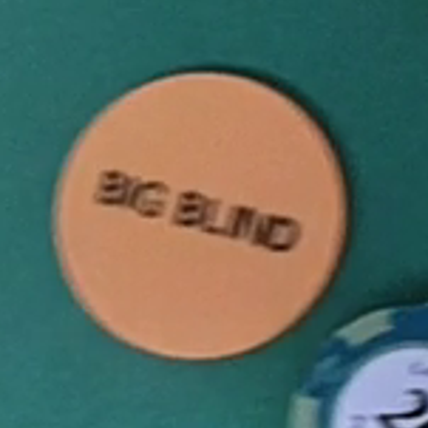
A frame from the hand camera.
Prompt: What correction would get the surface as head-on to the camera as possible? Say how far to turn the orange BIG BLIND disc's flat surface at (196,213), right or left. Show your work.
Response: Normal (right, down, forward): [-0.10, -0.12, -0.99]
Result: turn it 7 degrees right

